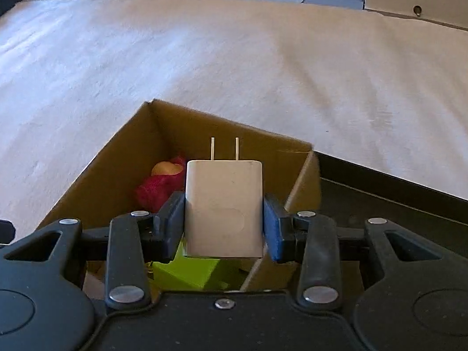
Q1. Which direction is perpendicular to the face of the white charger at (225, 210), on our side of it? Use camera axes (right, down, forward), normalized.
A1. x=0.00, y=-0.28, z=-0.96

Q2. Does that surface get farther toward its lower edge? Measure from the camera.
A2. no

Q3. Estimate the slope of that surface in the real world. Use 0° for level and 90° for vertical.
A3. 22°

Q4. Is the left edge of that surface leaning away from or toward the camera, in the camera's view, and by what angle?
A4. away by 2°

